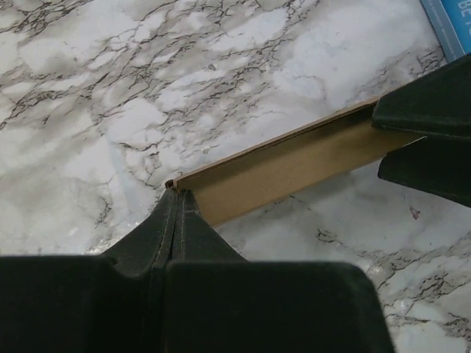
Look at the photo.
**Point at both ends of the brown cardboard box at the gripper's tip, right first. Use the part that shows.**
(408, 111) and (177, 211)

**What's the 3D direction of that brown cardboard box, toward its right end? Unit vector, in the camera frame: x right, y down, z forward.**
[0.91, -0.40, 0.12]

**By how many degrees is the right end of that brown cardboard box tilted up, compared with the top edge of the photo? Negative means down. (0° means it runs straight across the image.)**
23

